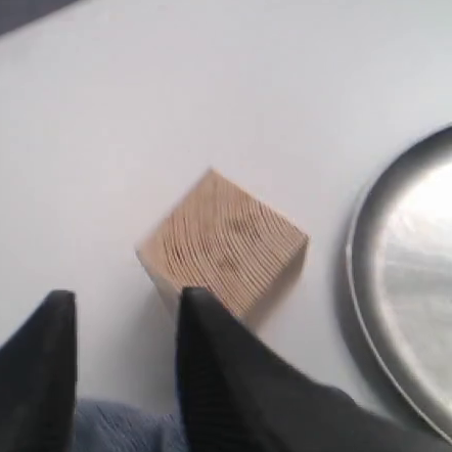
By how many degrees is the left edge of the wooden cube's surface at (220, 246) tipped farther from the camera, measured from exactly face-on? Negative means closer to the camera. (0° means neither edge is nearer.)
2

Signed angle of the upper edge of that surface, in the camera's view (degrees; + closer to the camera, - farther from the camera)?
-20

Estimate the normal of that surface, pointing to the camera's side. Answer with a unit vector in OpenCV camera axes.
x=-0.03, y=-0.38, z=-0.92

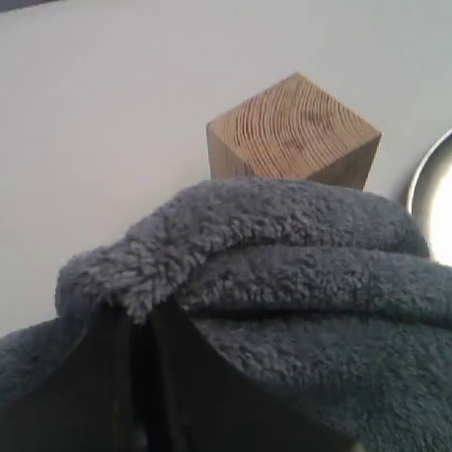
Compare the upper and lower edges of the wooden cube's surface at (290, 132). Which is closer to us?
The lower edge.

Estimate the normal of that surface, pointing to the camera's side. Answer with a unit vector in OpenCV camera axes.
x=-0.02, y=-0.54, z=-0.84

